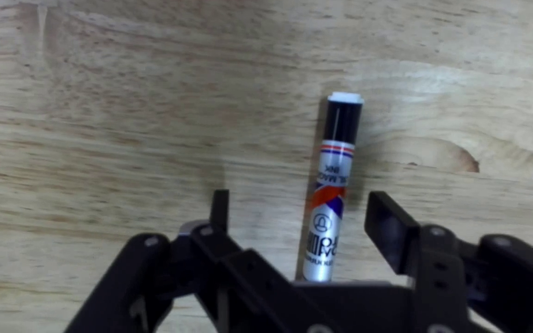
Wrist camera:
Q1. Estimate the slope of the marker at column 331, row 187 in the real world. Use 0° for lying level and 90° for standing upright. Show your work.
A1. Ends: lower column 315, row 282; upper column 347, row 92
Axis, upper to lower (right, down, forward): (-0.11, 0.97, 0.22)
Up: (0.14, 0.24, -0.96)
Result: 0°

